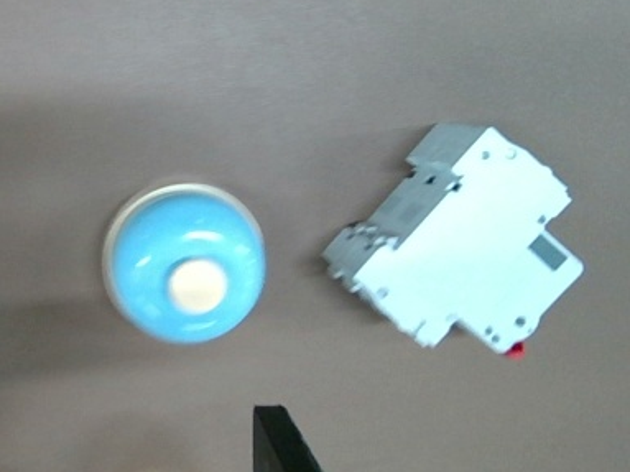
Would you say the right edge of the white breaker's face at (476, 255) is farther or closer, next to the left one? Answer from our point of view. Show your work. Normal (right, down, forward): (0.32, 0.23, -0.92)
Result: farther
